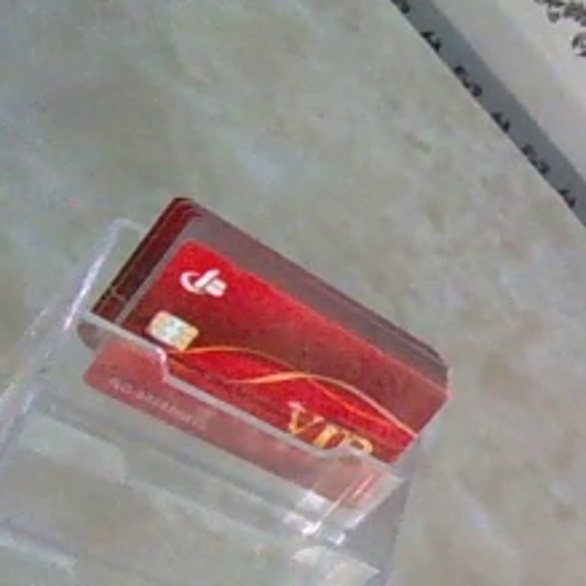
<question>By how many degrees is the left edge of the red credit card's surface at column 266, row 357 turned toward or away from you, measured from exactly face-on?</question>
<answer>Toward by 2 deg.</answer>
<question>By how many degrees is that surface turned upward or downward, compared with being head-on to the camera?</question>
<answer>Down by 24 deg.</answer>
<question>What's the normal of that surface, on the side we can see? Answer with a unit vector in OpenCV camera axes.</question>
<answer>[0.04, 0.36, -0.93]</answer>
